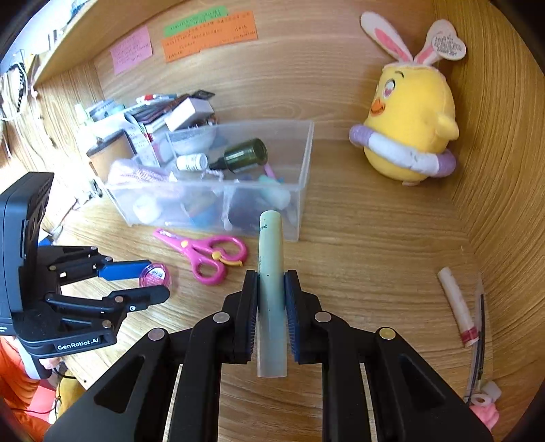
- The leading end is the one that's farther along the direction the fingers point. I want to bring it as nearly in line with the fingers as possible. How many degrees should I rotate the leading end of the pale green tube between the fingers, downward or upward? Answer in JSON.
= {"turn": "down", "degrees": 44}
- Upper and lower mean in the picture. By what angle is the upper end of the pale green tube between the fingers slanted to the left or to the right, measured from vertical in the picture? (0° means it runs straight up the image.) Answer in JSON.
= {"direction": "none", "degrees": 0}
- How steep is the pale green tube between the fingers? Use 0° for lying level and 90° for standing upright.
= 12 degrees
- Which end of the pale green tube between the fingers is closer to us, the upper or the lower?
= lower
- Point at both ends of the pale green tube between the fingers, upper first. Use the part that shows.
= (271, 210) and (272, 377)
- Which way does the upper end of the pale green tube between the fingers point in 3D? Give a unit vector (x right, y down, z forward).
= [-0.01, -0.84, 0.54]
